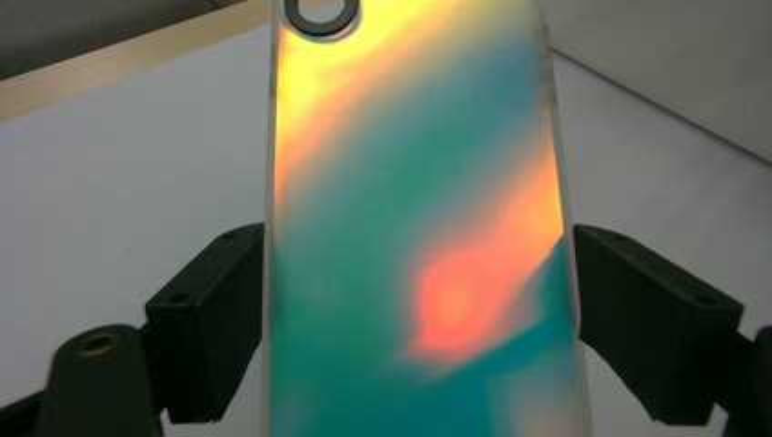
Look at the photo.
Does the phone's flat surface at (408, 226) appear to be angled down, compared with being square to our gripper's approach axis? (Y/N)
N

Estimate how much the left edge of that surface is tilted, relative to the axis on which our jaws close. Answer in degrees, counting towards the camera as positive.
3

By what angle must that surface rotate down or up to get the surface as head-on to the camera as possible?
Turn it down by 9°

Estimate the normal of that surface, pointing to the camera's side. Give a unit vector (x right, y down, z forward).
x=0.04, y=-0.18, z=-0.98

